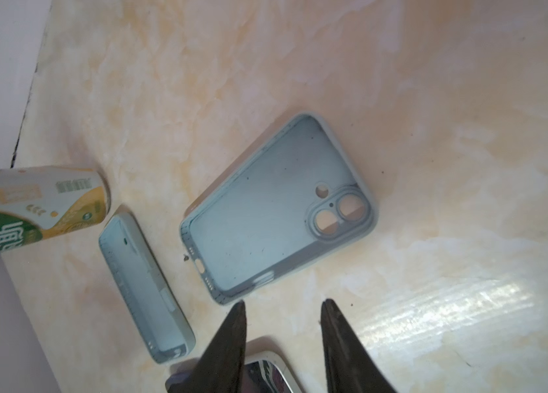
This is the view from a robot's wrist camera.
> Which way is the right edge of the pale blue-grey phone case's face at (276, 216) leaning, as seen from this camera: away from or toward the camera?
toward
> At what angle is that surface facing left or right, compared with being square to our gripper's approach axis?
27° left
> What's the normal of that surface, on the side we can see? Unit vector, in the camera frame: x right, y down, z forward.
[-0.46, 0.20, -0.86]
